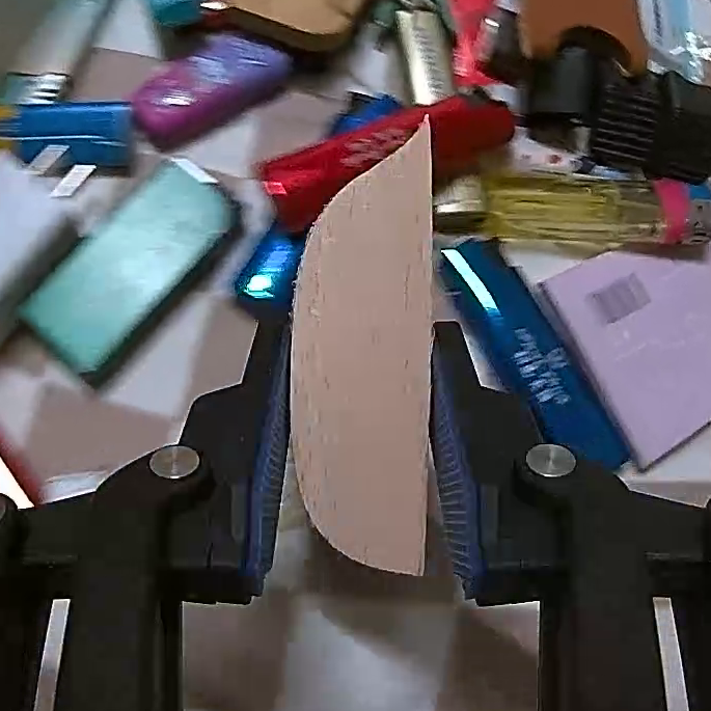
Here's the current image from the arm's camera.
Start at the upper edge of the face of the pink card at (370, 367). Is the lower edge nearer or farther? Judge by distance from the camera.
nearer
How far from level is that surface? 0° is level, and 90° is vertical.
15 degrees
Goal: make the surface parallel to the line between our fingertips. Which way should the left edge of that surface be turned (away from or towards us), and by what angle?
turn it towards us by 5 degrees
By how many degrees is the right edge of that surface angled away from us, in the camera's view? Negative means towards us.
-4
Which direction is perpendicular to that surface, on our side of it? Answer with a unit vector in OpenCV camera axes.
(-0.09, -0.32, -0.94)
